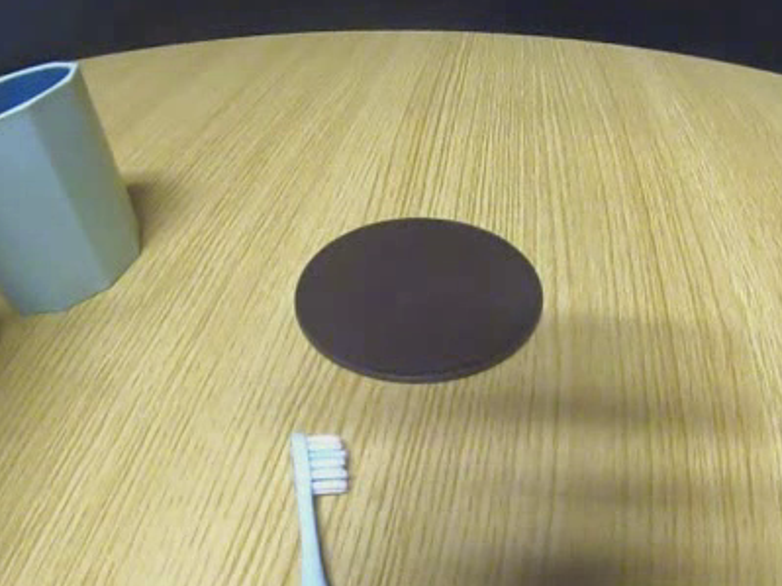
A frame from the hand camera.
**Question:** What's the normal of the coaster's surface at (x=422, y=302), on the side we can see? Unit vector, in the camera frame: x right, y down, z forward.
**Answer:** [-0.05, -0.73, -0.69]

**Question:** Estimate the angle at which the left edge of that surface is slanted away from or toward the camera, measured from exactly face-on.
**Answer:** away from the camera by 1 degree

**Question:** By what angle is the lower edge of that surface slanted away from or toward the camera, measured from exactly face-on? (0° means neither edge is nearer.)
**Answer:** toward the camera by 46 degrees

